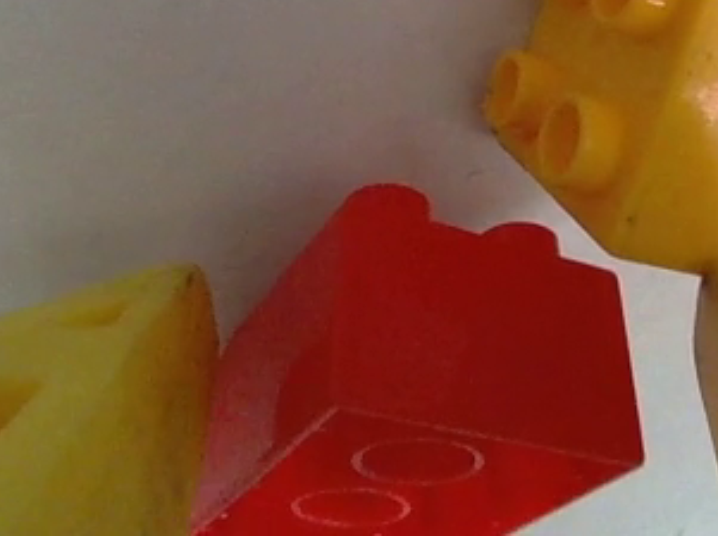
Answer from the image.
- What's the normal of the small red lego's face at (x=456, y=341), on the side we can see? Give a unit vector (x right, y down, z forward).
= [0.24, -0.47, -0.85]
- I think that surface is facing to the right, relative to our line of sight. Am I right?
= Yes.
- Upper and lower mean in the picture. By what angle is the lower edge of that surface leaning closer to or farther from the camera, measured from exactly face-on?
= Closer by 26°.
